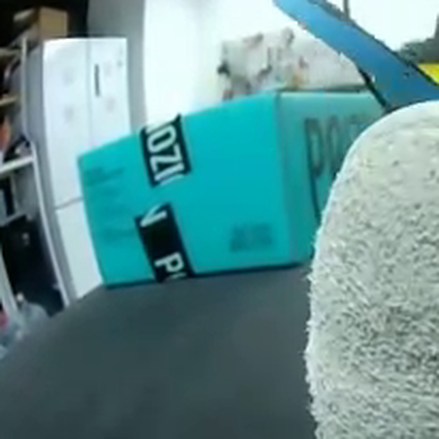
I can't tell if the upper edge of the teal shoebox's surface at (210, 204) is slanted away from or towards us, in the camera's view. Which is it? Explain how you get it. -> Normal (right, down, forward): (-0.52, 0.26, -0.82)
Result: Towards.
